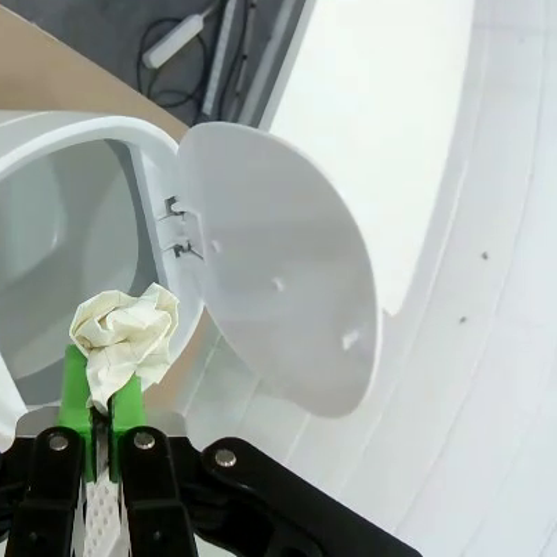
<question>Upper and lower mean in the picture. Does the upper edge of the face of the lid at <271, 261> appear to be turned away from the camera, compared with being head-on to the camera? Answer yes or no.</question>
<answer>No.</answer>
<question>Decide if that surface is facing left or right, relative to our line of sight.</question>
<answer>Left.</answer>
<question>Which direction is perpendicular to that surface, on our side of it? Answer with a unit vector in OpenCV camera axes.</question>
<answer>[-0.75, 0.40, -0.52]</answer>
